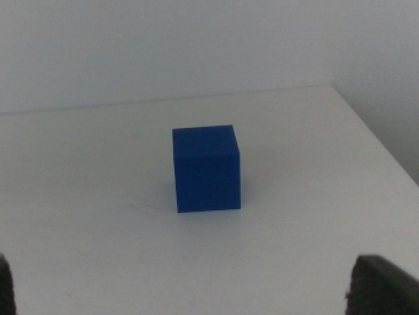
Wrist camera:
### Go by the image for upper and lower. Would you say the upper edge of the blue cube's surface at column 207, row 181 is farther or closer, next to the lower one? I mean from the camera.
Closer

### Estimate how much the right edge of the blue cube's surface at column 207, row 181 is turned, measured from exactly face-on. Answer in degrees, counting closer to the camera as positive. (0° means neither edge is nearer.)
-6

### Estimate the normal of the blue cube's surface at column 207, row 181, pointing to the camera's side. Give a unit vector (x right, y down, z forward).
x=0.10, y=0.51, z=-0.86

